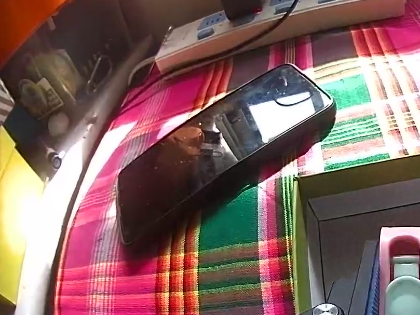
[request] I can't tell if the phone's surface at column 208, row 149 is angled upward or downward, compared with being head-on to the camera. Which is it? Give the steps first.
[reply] Normal (right, down, forward): (-0.47, -0.63, -0.62)
Result: Upward.
